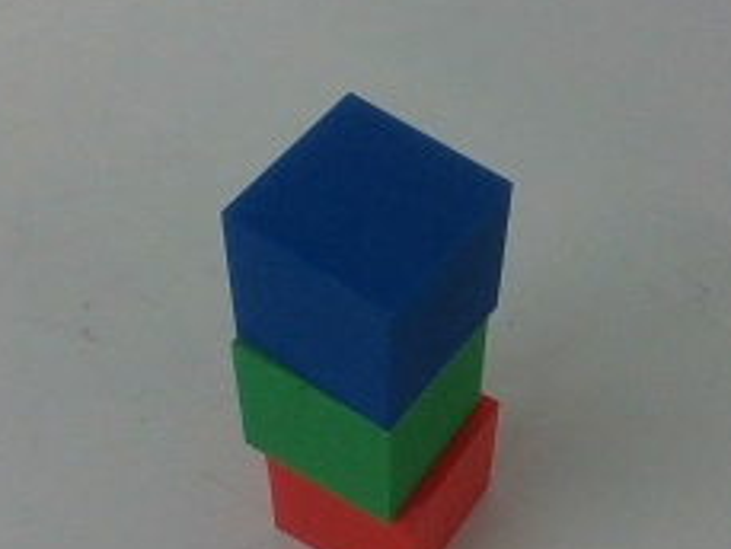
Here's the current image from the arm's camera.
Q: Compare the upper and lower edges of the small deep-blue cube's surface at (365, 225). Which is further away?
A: The upper edge.
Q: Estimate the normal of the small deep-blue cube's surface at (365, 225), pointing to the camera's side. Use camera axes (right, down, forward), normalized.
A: [0.01, -0.56, -0.83]
